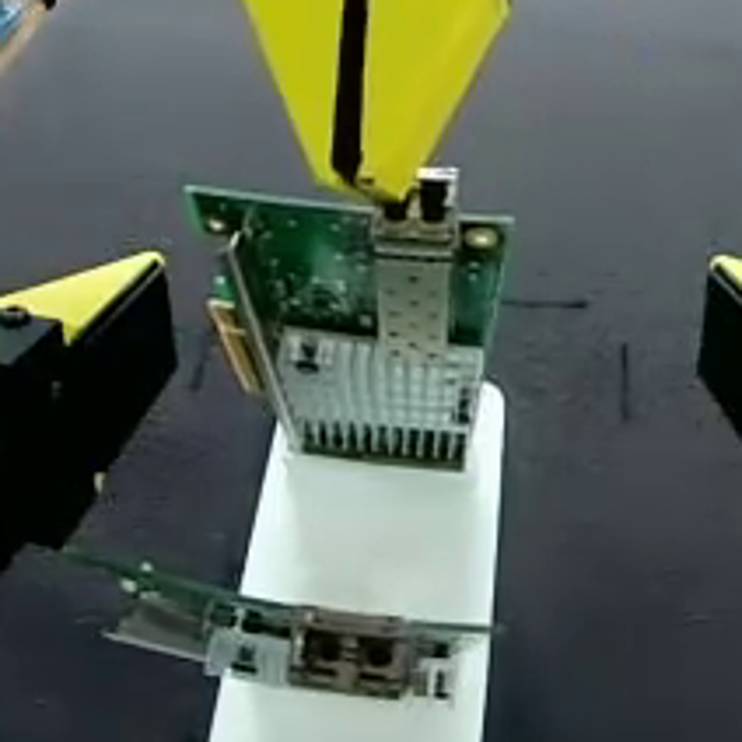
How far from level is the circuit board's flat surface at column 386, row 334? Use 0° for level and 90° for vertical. 88 deg
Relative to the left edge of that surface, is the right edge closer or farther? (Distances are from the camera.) Closer
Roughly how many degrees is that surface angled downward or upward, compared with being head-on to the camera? 59 deg down
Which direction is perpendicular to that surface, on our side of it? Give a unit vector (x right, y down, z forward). (-0.14, 0.88, -0.46)
